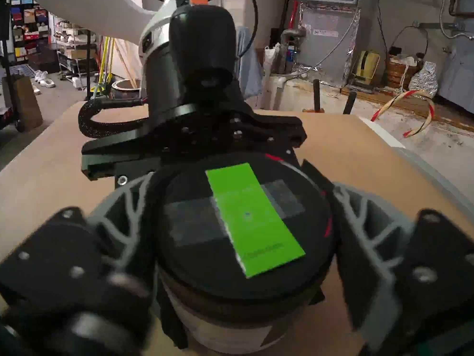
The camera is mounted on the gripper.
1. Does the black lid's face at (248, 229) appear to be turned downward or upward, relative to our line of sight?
Upward
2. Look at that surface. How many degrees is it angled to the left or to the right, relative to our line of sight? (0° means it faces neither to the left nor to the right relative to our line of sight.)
4° to the right
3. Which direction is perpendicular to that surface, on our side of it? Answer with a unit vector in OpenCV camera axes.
x=0.04, y=-0.69, z=-0.72
